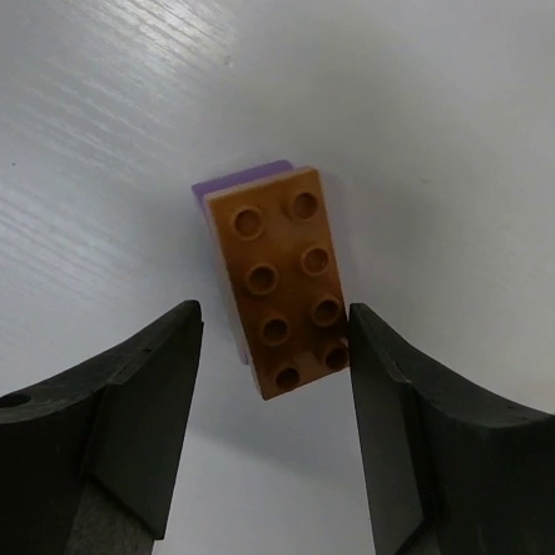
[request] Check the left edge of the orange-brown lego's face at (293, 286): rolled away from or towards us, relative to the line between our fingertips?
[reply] Towards
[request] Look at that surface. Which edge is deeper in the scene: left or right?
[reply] Right
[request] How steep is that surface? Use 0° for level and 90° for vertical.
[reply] 10 degrees
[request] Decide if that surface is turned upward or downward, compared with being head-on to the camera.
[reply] Down
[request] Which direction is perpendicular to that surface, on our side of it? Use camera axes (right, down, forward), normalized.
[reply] x=0.22, y=0.32, z=-0.92
